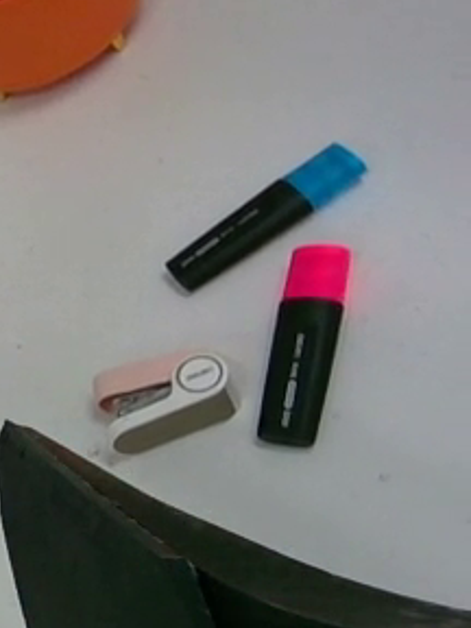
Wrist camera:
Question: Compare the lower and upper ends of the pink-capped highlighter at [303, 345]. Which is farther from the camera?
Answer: Upper.

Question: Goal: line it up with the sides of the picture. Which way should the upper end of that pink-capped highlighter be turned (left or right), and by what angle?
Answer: Turn it 11 deg left.

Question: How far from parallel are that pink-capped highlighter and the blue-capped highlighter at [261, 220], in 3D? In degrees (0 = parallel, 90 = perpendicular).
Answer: 44 deg.

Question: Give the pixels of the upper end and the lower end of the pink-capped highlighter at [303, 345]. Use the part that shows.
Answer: [323, 243] and [283, 444]

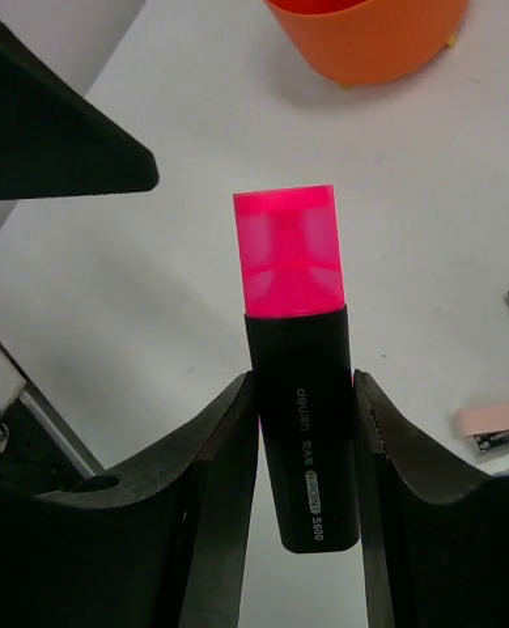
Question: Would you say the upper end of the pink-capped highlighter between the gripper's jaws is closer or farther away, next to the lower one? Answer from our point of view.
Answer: Closer.

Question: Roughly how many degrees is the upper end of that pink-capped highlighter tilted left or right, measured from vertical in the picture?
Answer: 6 deg left.

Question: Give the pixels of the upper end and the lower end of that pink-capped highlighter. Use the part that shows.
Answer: [281, 189] and [321, 552]

